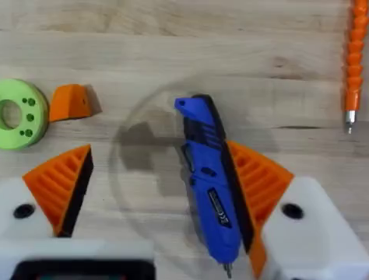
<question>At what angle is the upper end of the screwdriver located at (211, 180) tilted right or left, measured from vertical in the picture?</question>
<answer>11° left</answer>
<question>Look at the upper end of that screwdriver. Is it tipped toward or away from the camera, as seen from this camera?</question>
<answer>toward</answer>
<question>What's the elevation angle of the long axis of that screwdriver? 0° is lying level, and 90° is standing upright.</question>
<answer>3°</answer>
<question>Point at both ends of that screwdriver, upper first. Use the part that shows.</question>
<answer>(194, 94) and (231, 277)</answer>
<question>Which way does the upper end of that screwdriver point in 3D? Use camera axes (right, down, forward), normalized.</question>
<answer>x=-0.20, y=-0.98, z=-0.07</answer>
